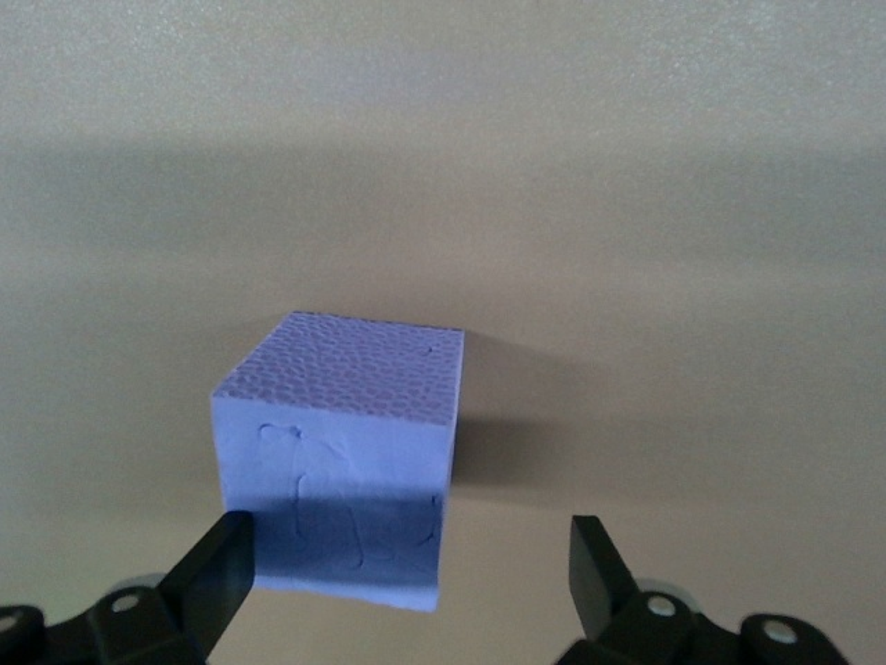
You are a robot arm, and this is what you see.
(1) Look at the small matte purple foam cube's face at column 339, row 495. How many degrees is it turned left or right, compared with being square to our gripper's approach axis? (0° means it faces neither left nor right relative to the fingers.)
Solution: 4 degrees left.
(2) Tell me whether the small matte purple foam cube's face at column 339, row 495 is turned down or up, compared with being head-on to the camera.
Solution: Down.
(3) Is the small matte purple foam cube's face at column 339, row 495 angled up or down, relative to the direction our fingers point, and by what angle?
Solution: 17 degrees down.
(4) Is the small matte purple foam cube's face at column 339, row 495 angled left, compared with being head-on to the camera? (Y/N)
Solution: Y
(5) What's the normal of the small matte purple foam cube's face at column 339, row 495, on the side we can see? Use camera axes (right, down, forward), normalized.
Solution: x=-0.07, y=0.37, z=-0.93
